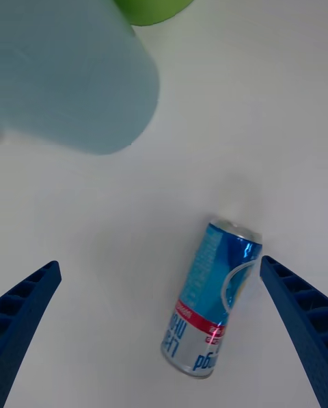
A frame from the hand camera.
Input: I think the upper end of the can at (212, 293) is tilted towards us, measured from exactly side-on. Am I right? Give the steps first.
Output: Ends: upper (238, 224); lower (182, 371)
Axis, lower to upper (right, down, forward): [0.34, -0.94, -0.09]
Result: Yes.
